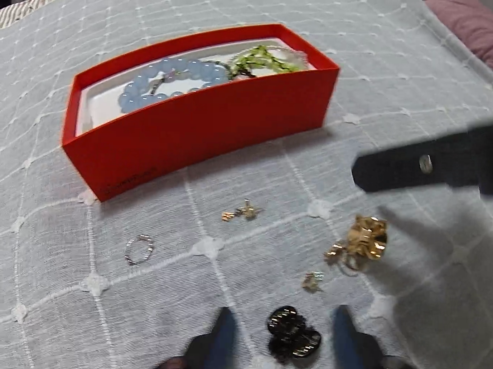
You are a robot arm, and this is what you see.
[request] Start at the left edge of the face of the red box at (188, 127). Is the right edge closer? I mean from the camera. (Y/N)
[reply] N
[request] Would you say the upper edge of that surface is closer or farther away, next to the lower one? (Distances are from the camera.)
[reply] Closer.
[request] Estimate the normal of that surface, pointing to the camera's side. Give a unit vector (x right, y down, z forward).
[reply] x=0.39, y=0.74, z=-0.55
